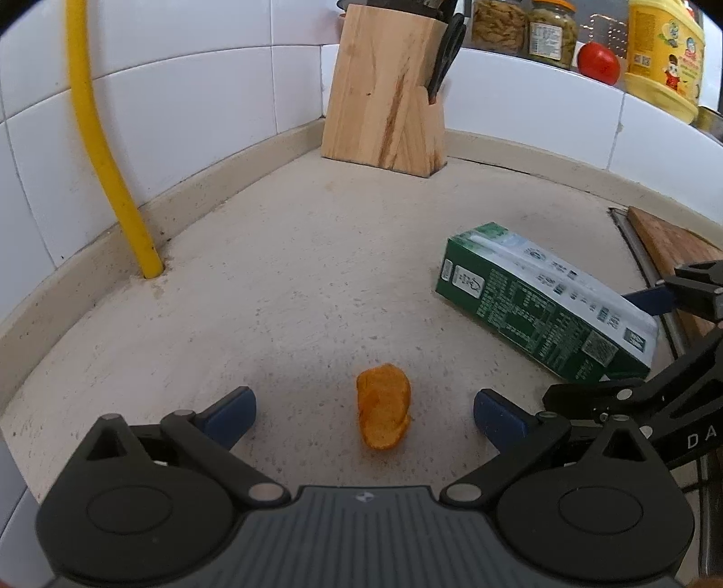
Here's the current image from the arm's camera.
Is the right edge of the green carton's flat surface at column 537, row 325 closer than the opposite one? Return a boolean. True
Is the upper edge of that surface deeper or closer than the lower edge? Closer.
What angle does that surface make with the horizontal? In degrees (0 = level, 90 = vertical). 86°.
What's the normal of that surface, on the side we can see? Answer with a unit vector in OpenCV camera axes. [-0.77, 0.37, -0.53]
